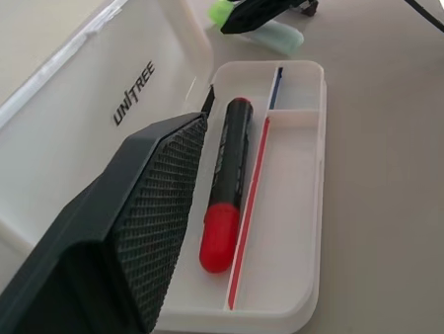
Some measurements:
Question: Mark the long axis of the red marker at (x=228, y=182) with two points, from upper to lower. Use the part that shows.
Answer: (x=241, y=98) and (x=214, y=273)

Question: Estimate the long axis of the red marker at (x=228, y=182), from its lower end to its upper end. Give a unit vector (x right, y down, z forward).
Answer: [0.12, -0.76, 0.64]

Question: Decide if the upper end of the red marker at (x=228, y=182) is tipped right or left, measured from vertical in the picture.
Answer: right

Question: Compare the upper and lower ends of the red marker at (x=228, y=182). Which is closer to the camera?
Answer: lower

